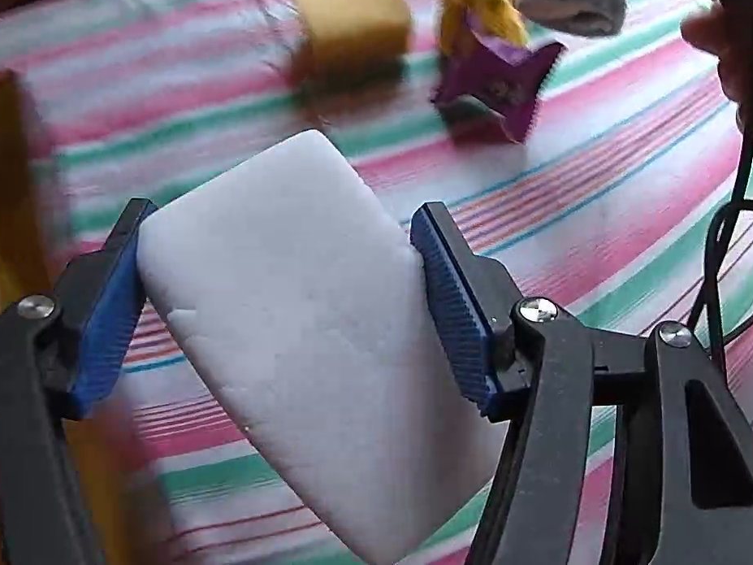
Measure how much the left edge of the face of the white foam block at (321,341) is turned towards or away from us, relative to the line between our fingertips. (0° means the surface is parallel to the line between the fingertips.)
3 deg towards
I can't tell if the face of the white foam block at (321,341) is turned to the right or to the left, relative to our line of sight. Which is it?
Right
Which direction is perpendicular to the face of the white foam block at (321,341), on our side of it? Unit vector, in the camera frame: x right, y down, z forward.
[0.24, -0.20, -0.95]
